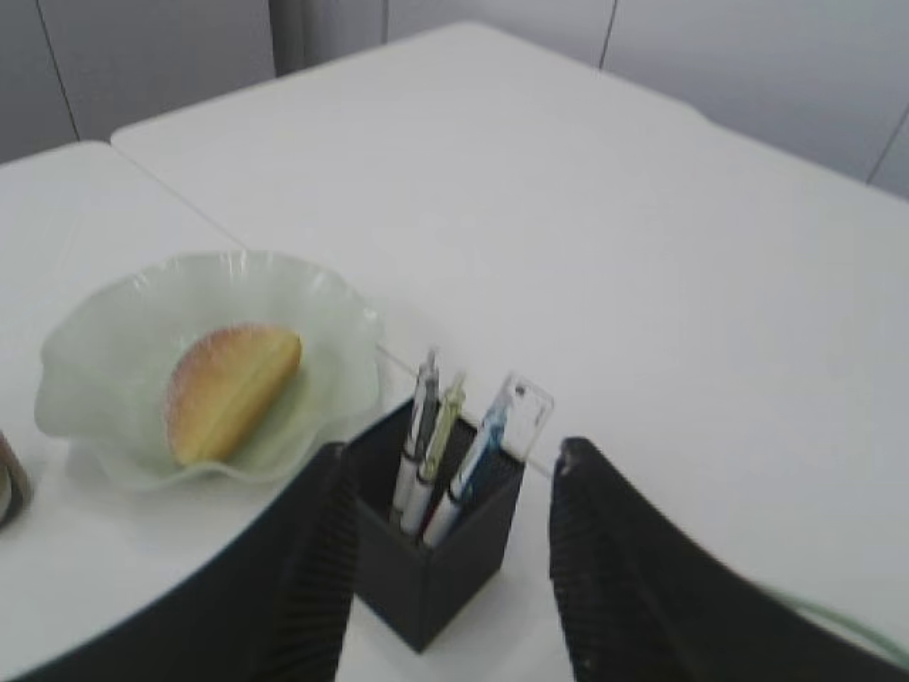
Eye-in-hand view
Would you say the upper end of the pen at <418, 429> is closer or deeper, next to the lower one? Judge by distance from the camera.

closer

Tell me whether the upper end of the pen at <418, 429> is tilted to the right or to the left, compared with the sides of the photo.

right

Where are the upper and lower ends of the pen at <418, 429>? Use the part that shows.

<436, 349> and <398, 513>

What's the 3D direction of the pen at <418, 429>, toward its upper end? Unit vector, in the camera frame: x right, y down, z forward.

[0.22, -0.95, -0.20]

